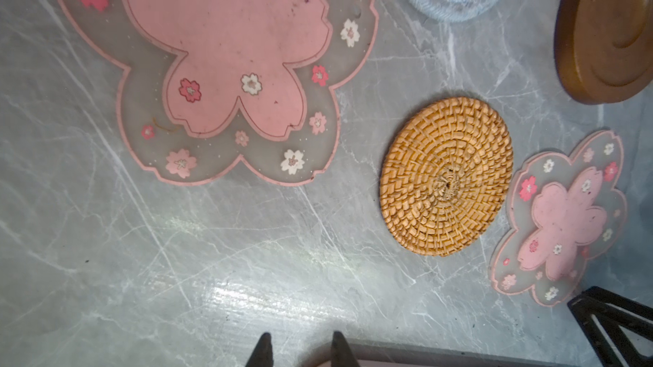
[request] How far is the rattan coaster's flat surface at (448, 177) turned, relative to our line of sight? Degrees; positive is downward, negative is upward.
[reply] 13
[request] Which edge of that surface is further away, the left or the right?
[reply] right
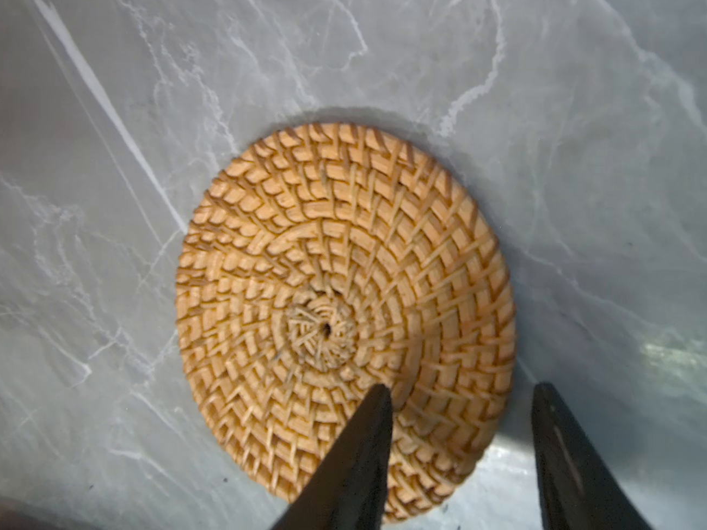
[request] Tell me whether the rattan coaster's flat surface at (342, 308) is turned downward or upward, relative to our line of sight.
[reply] down
